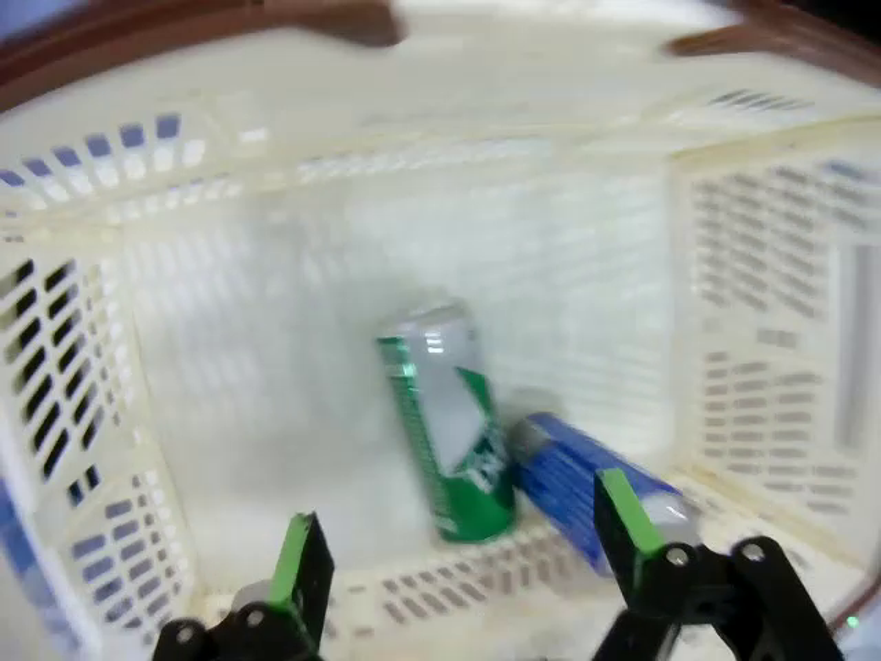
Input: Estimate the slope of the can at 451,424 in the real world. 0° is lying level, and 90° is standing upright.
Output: 4 deg.
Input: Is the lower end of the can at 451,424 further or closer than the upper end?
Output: Further.
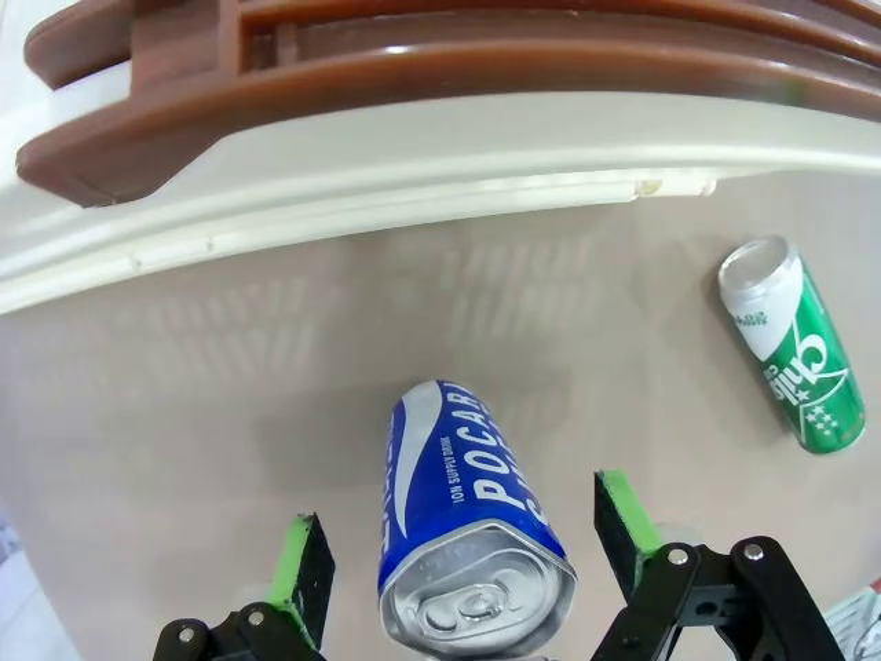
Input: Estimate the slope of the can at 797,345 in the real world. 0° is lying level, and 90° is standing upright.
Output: 4 deg.
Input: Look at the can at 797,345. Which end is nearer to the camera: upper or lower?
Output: Upper.
